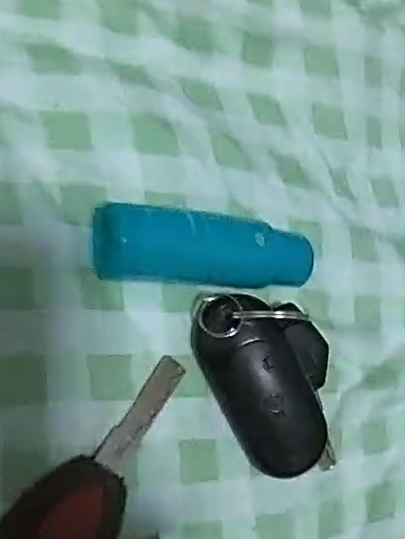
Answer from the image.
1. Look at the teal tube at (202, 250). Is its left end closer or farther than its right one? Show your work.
Ends: left (90, 237); right (313, 269)
Axis, right to left (right, down, forward): [-0.90, -0.10, -0.43]
Result: closer
